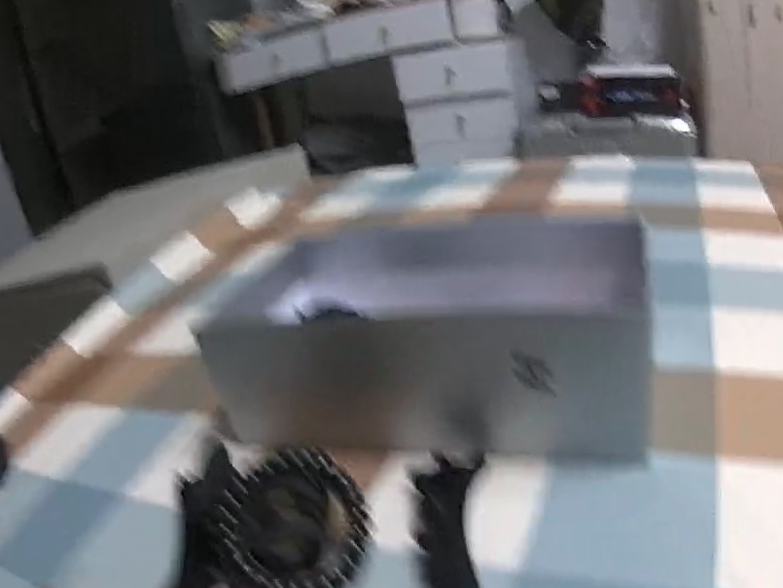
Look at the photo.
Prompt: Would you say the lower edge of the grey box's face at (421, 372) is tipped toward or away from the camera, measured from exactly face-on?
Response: Away from the camera

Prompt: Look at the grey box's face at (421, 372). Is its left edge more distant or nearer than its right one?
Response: More distant

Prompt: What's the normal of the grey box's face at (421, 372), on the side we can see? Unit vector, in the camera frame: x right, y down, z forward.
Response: [-0.33, 0.44, -0.84]

